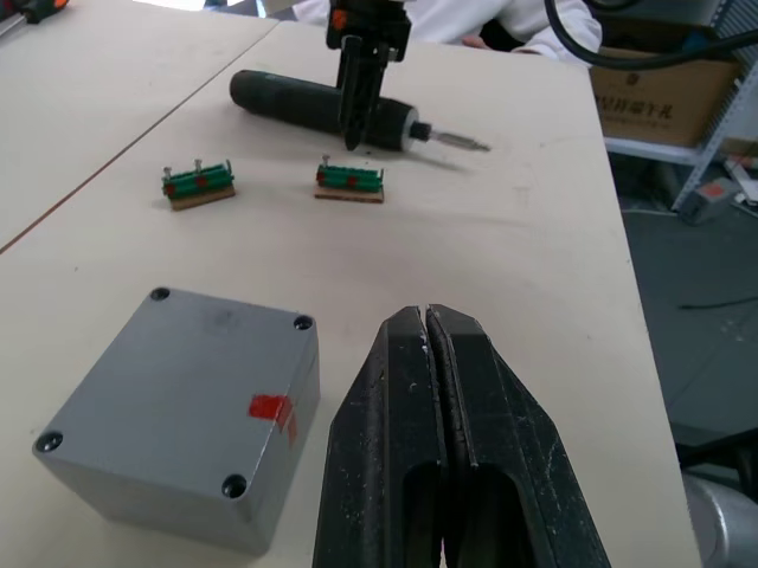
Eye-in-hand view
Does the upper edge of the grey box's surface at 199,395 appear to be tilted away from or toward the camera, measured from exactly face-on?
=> Away
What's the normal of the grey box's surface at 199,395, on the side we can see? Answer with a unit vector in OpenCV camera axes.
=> (0.07, -0.71, -0.71)
